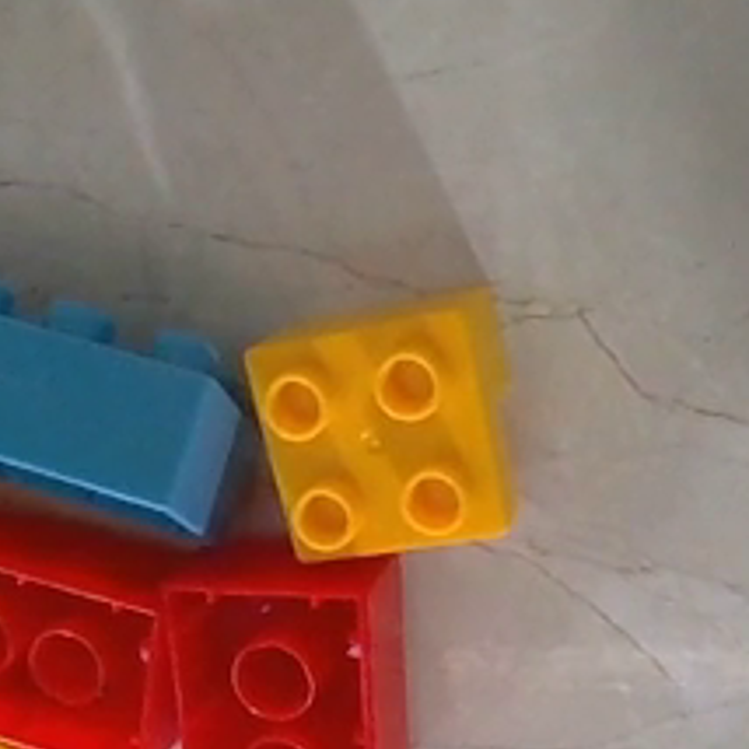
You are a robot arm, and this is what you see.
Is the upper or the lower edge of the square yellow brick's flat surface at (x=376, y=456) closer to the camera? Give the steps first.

Normal (right, down, forward): x=-0.24, y=0.24, z=-0.94
Result: the upper edge

